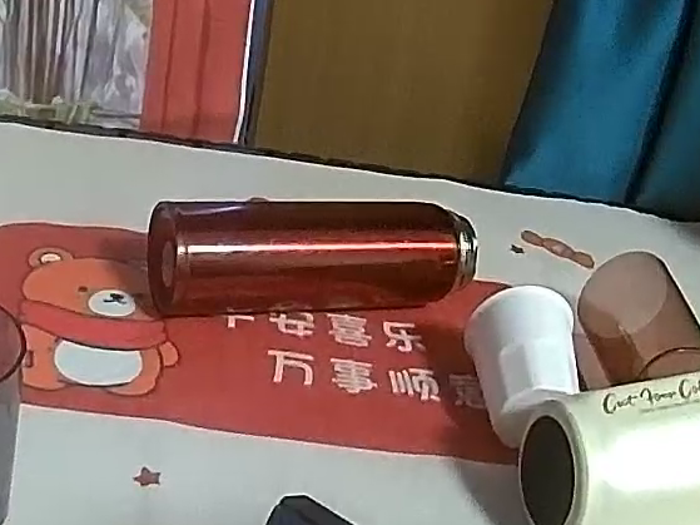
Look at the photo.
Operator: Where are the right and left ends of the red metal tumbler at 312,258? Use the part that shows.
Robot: 475,257 and 148,259
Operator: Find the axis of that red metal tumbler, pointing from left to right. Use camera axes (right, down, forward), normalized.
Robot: x=0.89, y=-0.01, z=0.45
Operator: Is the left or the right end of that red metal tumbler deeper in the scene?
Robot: the right end
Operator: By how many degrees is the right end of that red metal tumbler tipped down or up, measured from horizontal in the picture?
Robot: 0 degrees
